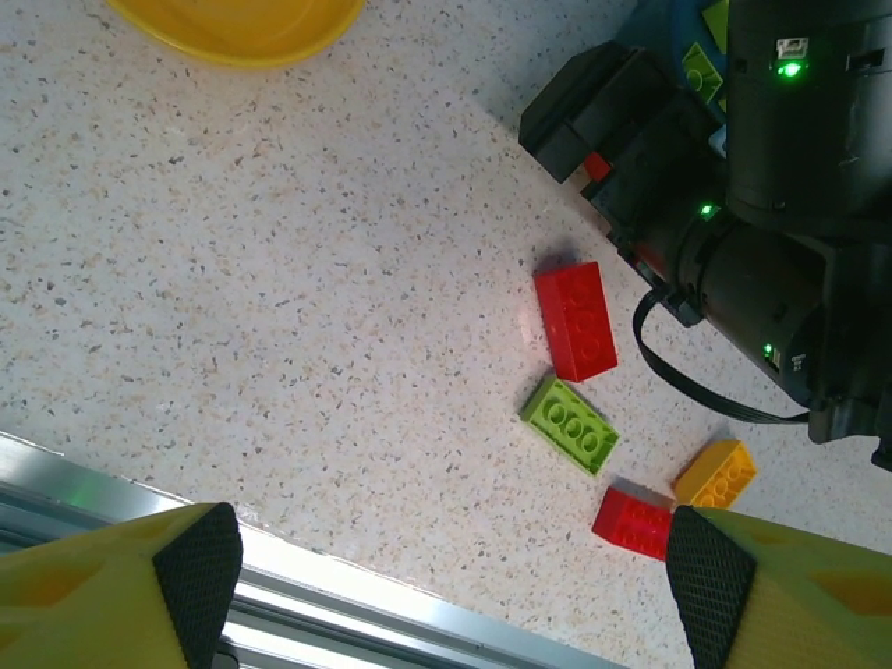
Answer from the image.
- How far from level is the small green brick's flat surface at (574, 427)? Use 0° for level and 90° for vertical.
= 2°
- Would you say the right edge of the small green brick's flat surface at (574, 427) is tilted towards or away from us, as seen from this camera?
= away
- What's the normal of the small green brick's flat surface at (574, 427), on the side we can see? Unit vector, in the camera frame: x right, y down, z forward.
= [0.41, 0.10, -0.91]
